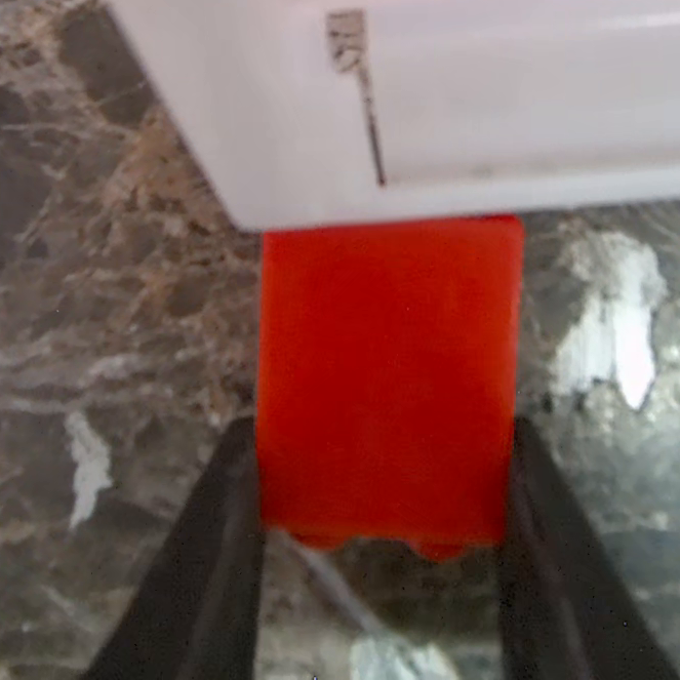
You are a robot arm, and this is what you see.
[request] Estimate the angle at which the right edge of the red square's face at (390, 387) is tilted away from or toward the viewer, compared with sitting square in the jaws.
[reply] toward the viewer by 3°
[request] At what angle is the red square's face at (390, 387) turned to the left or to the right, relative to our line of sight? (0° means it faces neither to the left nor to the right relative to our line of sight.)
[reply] to the left by 2°
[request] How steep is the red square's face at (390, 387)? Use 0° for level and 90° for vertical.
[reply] 1°
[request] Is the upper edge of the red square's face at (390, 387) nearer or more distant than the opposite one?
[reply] nearer
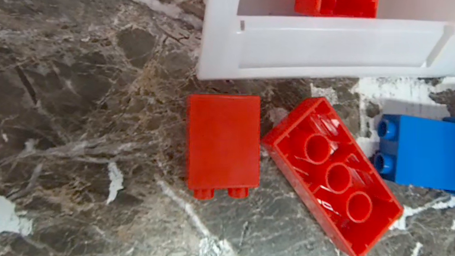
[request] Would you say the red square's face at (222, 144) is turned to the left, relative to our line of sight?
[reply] no
